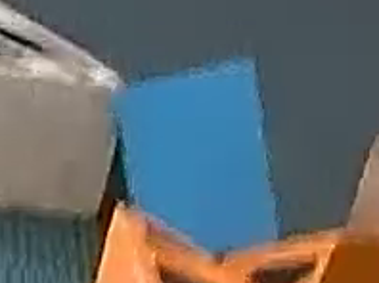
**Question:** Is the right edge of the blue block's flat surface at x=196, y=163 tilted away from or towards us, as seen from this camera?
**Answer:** Towards

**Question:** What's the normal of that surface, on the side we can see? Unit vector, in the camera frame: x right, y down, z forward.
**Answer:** [-0.51, -0.04, -0.86]

